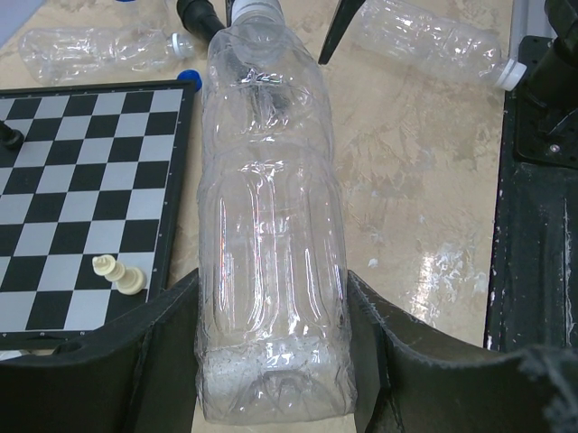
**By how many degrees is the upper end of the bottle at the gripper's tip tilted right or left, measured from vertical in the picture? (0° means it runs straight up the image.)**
1° left

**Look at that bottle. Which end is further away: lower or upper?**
upper

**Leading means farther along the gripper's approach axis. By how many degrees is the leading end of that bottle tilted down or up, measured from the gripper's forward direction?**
19° up

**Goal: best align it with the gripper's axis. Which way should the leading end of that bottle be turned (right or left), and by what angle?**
turn it 2° right

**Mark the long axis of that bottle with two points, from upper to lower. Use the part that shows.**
x=266, y=0 and x=270, y=423

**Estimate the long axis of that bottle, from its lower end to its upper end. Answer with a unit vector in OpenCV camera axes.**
[-0.03, -0.92, 0.39]

